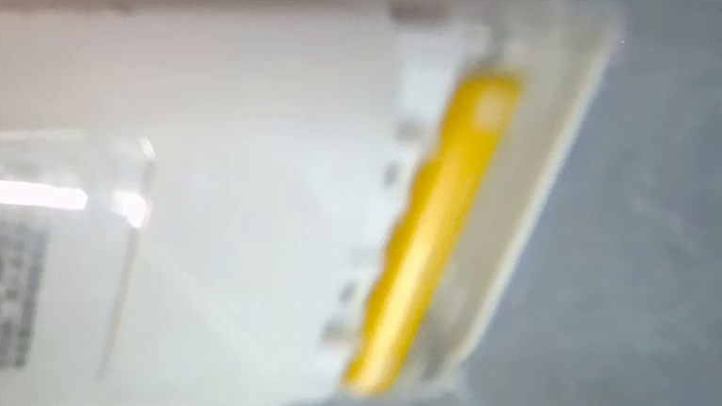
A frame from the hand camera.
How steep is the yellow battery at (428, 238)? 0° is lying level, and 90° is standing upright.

1 deg

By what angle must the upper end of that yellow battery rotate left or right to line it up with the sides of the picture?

turn it left by 22 deg

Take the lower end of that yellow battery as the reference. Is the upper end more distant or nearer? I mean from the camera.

nearer

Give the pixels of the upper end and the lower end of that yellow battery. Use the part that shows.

(496, 71) and (362, 396)

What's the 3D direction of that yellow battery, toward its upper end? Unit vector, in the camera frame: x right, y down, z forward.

x=0.30, y=-0.88, z=-0.35

